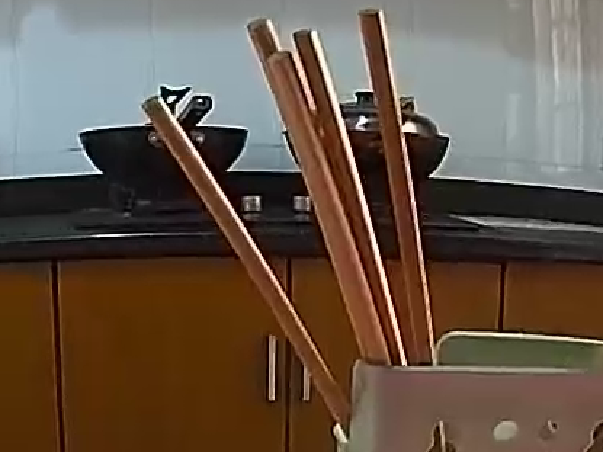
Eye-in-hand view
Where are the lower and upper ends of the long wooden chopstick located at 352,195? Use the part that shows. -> 399,362 and 300,30
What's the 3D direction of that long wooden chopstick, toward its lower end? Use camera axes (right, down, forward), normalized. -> x=0.27, y=0.86, z=0.44
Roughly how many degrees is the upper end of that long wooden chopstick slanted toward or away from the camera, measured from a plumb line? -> 26 degrees toward the camera
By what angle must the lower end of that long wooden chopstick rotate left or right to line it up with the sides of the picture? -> Turn it 17 degrees left
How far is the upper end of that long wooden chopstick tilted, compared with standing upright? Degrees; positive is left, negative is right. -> 18
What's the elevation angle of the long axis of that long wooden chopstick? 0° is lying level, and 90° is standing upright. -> 60 degrees
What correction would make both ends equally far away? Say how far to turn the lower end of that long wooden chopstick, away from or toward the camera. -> Turn it 26 degrees toward the camera
